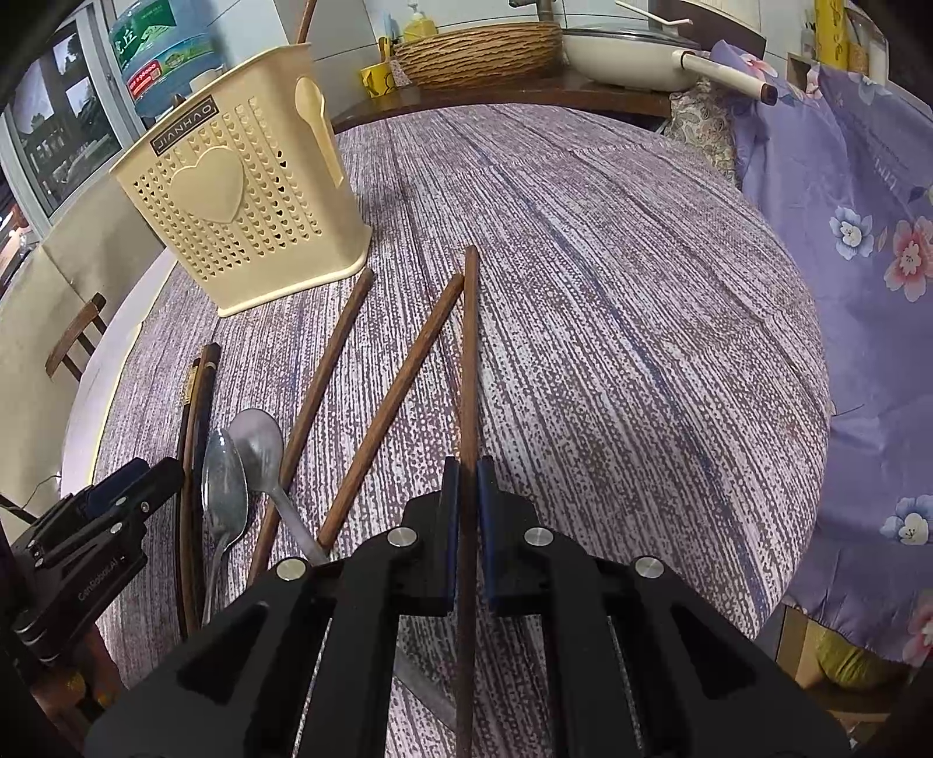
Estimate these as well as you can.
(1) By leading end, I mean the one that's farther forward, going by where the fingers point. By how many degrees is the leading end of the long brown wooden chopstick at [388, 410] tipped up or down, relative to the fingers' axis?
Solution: 45 deg up
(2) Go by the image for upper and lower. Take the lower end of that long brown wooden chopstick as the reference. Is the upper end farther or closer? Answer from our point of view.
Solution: Farther
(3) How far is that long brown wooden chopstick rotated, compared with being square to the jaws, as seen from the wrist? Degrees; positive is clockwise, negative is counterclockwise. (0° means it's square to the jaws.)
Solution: 28
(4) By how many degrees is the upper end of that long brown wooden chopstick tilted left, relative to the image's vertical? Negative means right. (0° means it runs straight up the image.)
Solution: -27
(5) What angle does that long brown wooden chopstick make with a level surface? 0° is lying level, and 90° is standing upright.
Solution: 1 deg
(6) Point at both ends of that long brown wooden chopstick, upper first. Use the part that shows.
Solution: [462, 274] and [320, 548]
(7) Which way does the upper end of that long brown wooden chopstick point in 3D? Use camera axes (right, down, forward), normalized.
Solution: (0.36, -0.81, 0.46)
